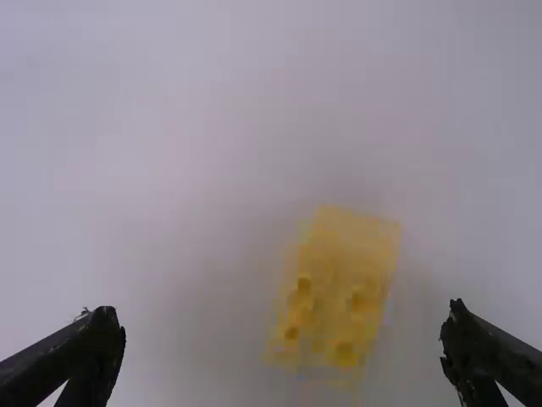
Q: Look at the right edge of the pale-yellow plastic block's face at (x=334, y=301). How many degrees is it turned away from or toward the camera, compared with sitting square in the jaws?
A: Toward the camera by 10°
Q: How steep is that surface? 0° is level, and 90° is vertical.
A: 0°
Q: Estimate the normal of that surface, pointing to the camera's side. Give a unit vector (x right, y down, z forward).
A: (-0.20, -0.04, -0.98)
